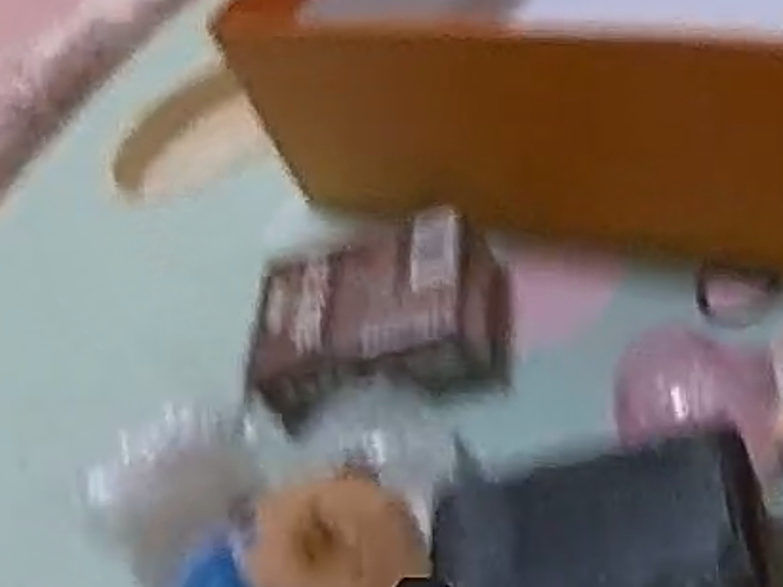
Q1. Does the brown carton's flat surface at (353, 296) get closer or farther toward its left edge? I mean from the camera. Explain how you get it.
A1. Normal (right, down, forward): [-0.39, -0.67, -0.63]
Result: farther

